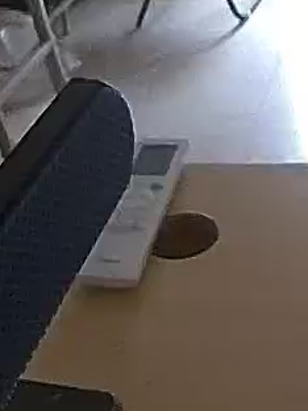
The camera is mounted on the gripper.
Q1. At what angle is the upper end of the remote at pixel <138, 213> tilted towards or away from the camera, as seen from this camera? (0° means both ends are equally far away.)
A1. Away by 50°.

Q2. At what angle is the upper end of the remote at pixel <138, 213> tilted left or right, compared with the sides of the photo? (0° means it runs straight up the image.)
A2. Right by 22°.

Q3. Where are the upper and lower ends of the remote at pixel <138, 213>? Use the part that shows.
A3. <171, 134> and <106, 292>

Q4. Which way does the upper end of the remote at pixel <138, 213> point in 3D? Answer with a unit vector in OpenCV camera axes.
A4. x=0.25, y=-0.59, z=0.76

